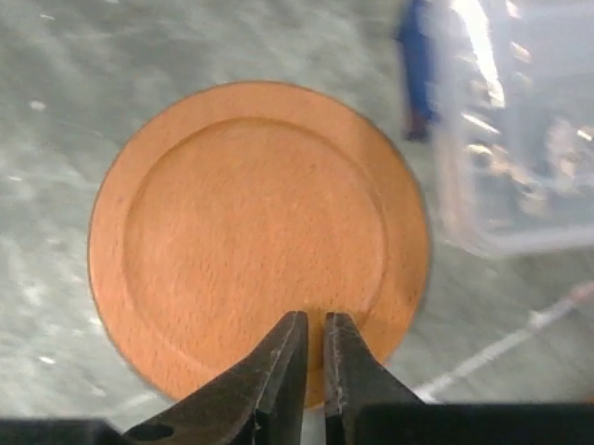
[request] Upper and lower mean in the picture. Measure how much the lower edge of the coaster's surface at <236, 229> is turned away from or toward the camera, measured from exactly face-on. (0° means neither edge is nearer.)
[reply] 1 degree toward
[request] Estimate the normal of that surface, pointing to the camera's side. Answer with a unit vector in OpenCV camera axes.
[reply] [0.01, -0.04, -1.00]
